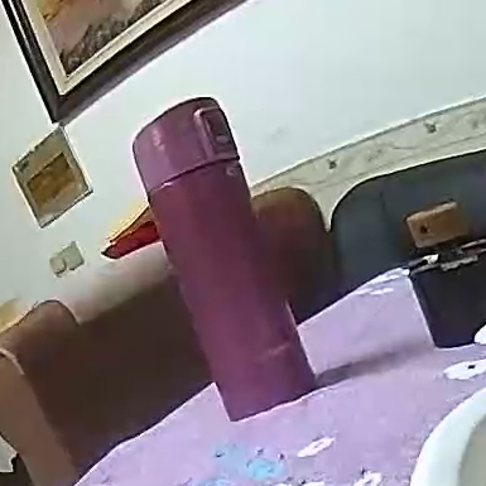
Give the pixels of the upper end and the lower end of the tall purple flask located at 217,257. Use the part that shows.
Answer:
165,109 and 274,407
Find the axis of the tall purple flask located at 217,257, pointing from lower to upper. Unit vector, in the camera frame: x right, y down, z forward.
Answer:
[-0.35, -0.94, 0.05]
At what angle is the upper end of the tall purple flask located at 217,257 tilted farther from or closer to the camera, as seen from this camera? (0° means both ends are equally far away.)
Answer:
farther by 3°
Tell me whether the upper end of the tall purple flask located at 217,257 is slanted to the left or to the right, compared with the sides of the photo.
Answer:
left
